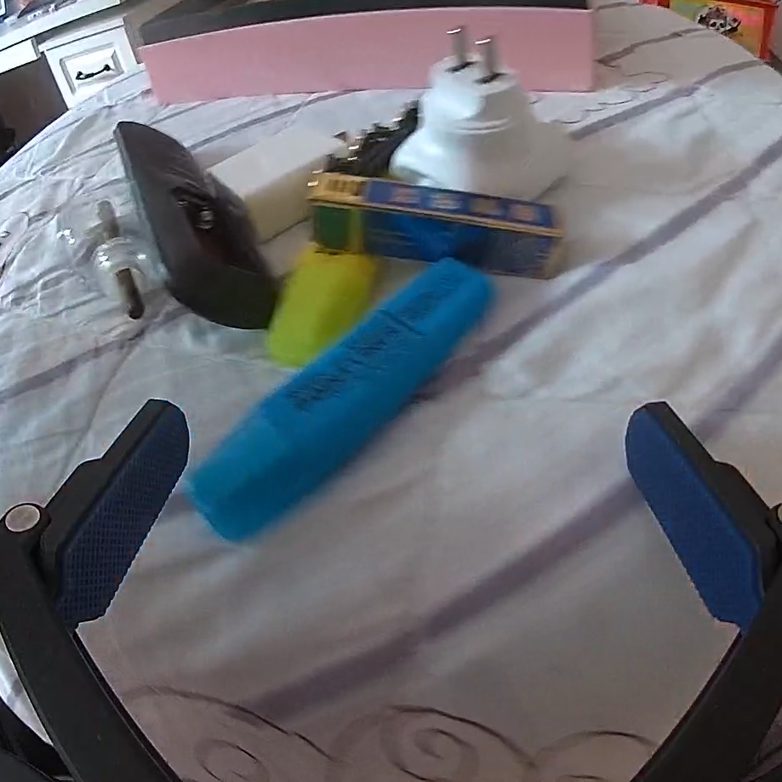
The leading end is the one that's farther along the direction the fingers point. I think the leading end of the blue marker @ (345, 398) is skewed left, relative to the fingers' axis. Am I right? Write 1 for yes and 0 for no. 0
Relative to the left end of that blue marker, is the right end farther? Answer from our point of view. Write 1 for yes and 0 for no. 1
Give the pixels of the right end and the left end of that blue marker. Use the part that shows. (480, 269) and (208, 522)
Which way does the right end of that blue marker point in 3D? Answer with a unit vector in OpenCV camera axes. x=0.66, y=-0.65, z=0.37
